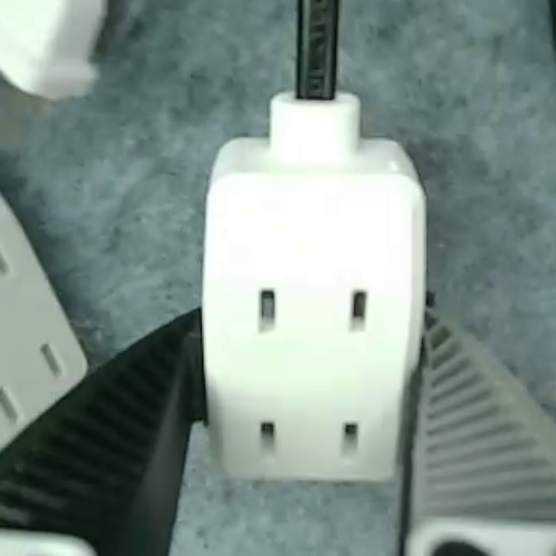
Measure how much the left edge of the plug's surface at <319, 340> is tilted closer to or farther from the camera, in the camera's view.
Farther by 1 degree
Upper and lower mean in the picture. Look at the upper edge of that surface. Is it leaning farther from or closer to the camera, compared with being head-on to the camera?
Closer
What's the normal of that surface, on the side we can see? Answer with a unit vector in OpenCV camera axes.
(-0.07, 0.40, -0.91)
